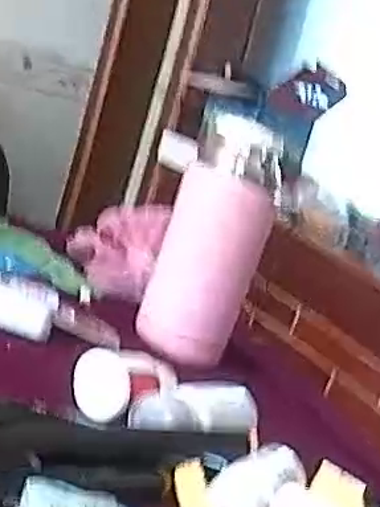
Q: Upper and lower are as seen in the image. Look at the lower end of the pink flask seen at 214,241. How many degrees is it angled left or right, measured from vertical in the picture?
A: Left by 19 degrees
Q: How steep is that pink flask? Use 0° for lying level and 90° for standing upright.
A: 88 degrees
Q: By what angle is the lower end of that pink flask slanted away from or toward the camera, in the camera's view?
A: Away by 5 degrees
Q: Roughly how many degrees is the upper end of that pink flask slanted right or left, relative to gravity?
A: Left by 1 degree
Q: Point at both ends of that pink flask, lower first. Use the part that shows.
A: 170,362 and 252,120
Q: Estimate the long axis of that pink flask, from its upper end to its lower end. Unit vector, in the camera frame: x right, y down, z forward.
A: [-0.36, 0.93, 0.11]
